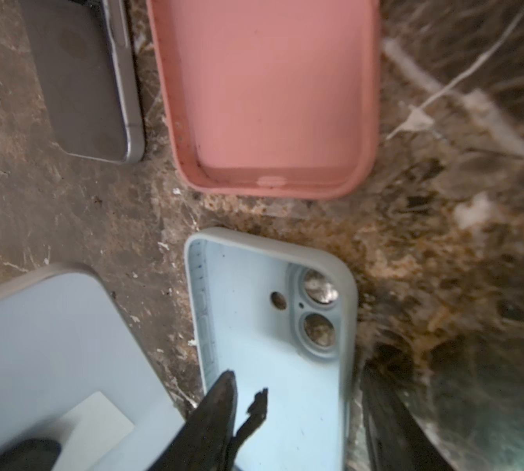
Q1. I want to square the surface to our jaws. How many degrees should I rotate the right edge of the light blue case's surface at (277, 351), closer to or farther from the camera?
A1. turn it farther from the camera by 27 degrees

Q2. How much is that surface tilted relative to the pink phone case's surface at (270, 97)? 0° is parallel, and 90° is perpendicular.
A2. 1 degree

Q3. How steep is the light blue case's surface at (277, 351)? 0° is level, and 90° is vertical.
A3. 1 degree

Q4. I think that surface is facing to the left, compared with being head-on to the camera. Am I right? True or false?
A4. true

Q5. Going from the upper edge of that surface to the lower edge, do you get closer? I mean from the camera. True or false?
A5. false

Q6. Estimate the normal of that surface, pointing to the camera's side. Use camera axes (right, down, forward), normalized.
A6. (-0.57, 0.29, -0.77)

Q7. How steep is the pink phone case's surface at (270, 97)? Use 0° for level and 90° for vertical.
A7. 1 degree

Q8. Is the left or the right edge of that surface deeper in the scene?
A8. left

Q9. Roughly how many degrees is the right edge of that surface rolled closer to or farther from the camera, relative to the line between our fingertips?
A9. closer by 29 degrees

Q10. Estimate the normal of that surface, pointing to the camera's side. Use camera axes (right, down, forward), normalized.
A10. (-0.59, 0.31, -0.75)

